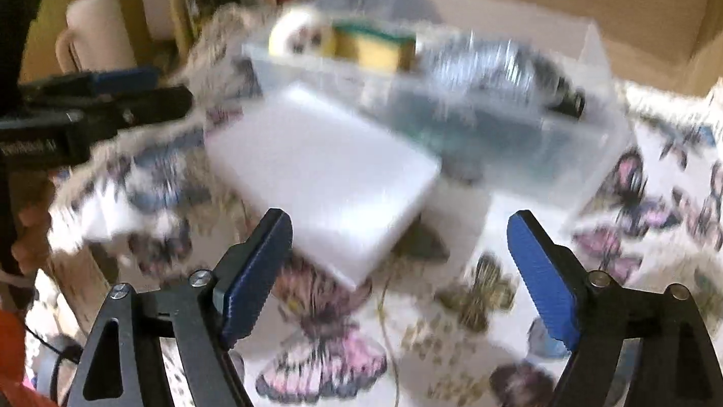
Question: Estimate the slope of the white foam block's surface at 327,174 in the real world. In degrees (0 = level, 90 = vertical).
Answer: 6 degrees

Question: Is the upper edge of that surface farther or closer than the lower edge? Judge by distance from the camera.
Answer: Farther

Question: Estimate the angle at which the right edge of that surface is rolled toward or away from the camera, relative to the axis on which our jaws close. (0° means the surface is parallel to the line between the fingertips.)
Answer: 5 degrees away

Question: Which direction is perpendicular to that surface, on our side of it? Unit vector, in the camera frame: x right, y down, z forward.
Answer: (-0.01, -0.50, -0.87)

